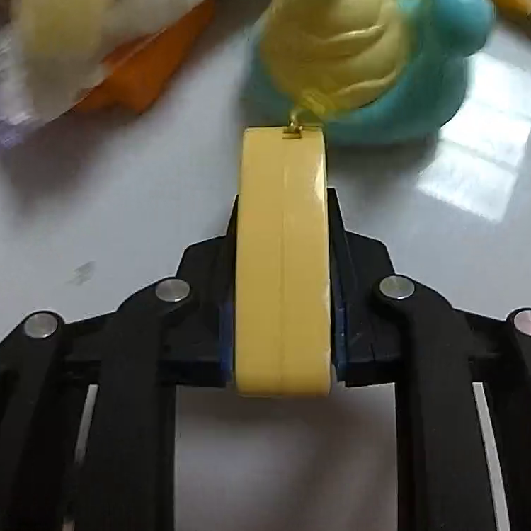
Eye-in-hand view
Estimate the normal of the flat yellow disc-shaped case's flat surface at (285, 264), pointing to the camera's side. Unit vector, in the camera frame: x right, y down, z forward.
[-0.15, -0.30, -0.94]
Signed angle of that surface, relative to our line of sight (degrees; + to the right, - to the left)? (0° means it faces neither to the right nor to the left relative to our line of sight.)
-6
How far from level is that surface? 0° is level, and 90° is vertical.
9°.
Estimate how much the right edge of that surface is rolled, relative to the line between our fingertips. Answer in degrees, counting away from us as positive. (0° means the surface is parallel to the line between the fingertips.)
-6
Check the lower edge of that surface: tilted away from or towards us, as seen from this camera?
Towards.
